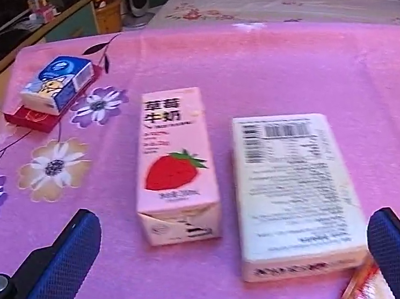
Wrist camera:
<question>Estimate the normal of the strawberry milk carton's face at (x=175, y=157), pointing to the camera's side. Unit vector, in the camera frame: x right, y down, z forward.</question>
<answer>x=-0.09, y=-0.72, z=-0.69</answer>
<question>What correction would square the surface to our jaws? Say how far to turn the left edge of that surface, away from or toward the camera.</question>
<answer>turn it toward the camera by 2°</answer>
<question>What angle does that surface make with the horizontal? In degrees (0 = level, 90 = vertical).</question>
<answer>1°</answer>
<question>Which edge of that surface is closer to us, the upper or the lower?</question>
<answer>lower</answer>
